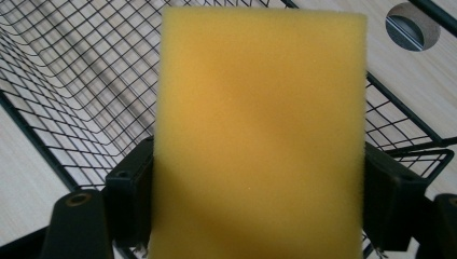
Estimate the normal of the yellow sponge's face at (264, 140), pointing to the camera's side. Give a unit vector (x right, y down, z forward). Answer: [0.00, 0.04, -1.00]
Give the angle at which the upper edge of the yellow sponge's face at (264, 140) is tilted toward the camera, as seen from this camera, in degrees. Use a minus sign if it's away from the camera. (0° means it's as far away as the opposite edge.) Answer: 5
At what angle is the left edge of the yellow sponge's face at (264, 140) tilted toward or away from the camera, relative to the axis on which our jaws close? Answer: 0 degrees
